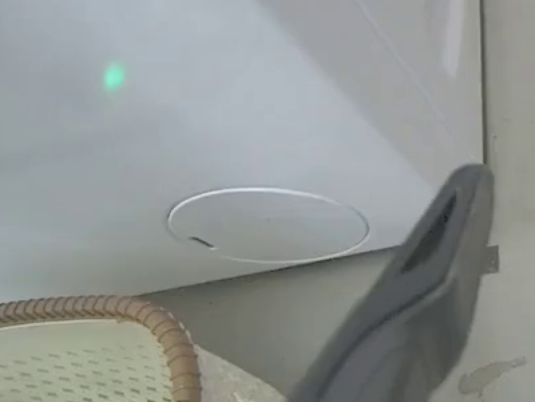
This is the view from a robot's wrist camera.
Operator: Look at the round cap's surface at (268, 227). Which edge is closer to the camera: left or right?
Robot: The right edge
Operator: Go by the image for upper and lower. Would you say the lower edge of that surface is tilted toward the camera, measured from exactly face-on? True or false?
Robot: False
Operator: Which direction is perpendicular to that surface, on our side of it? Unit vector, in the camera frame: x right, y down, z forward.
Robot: (-0.11, 0.89, -0.45)
